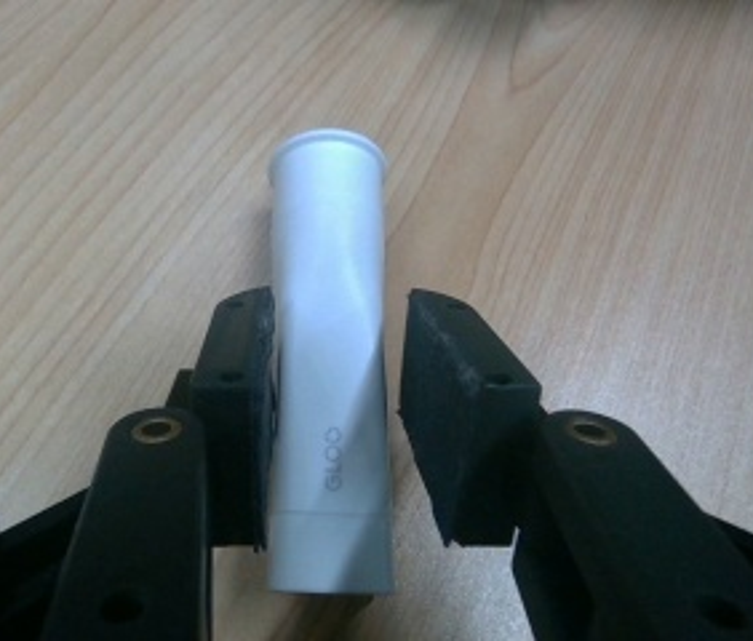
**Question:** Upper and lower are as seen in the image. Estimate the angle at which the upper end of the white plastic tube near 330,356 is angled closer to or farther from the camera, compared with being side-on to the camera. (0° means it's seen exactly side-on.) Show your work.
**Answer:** Ends: upper 324,131; lower 336,592
Axis, lower to upper (right, down, forward): [-0.05, -0.93, 0.36]
Result: Farther from the camera by 21 degrees

